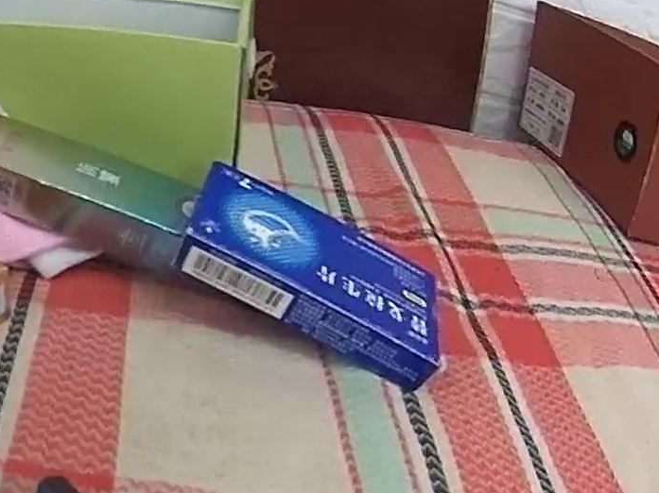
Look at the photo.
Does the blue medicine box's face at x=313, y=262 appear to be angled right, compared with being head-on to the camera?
Yep.
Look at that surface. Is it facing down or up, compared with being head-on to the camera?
Up.
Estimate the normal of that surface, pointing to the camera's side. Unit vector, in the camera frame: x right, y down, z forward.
x=0.47, y=-0.71, z=-0.52
